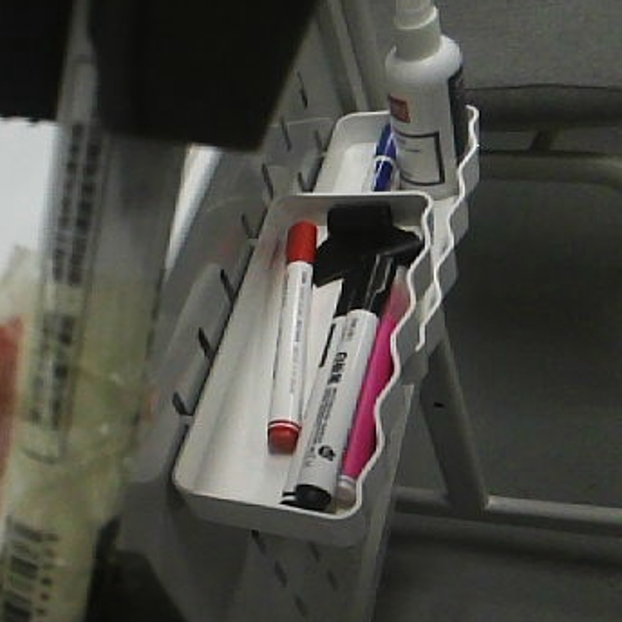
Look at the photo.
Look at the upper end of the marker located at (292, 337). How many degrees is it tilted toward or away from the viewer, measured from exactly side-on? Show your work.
Ends: upper (305, 221); lower (281, 452)
Axis, lower to upper (right, down, forward): (0.06, -0.73, 0.68)
Result: 42° away from the viewer

